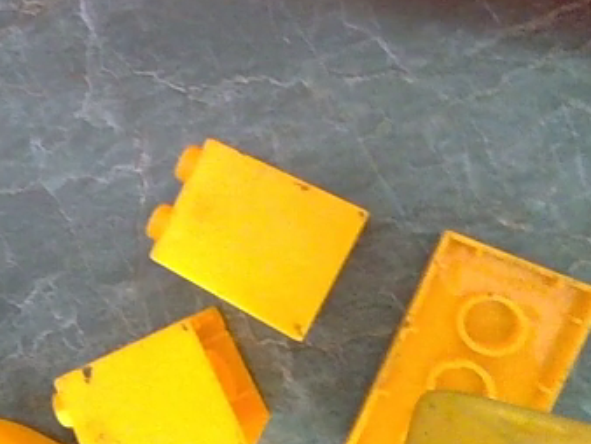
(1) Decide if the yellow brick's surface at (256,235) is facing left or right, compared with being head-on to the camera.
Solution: Left
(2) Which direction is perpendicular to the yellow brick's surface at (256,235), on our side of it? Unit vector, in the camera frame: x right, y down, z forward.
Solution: (-0.10, 0.00, -0.99)
